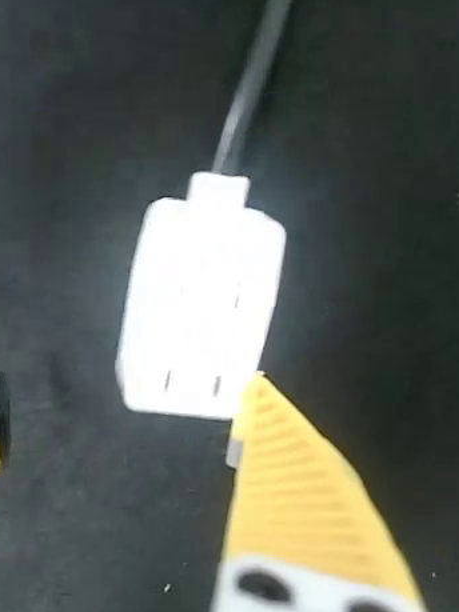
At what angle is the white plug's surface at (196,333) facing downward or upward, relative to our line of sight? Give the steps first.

Normal (right, down, forward): (0.24, 0.24, -0.94)
Result: Down by 17°.

